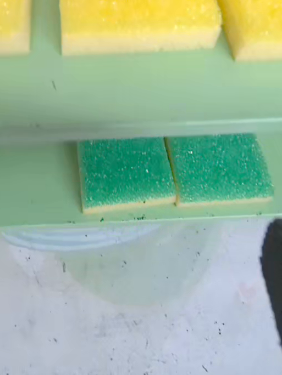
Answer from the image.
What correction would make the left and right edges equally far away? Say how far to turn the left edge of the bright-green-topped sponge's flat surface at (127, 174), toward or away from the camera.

Turn it 5 degrees away from the camera.

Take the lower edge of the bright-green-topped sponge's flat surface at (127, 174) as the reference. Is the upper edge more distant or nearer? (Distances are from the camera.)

More distant.

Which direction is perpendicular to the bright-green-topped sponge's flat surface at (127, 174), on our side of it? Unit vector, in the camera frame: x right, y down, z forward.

[0.12, -0.23, -0.97]

